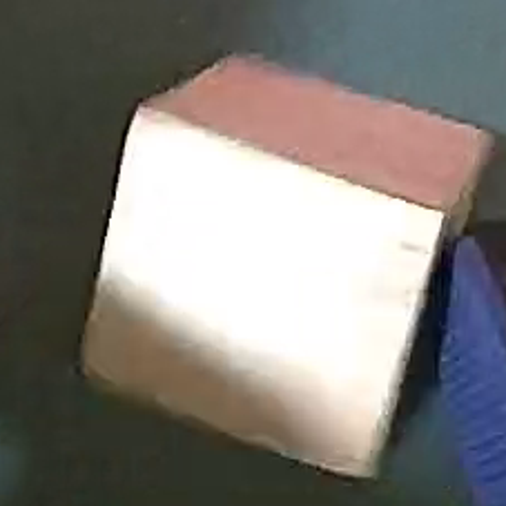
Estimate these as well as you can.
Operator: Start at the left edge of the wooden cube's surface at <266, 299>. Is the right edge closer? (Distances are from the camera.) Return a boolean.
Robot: true
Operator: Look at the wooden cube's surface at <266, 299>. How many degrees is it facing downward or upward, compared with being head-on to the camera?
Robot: 22 degrees down
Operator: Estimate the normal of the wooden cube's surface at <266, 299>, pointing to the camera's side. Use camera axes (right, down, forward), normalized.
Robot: (-0.34, 0.33, -0.88)
